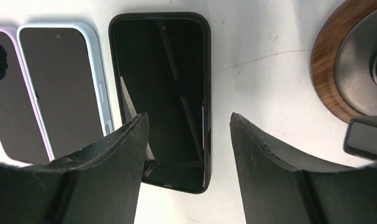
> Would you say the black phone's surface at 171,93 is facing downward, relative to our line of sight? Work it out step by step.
Normal (right, down, forward): x=-0.29, y=0.43, z=-0.85
Result: Yes
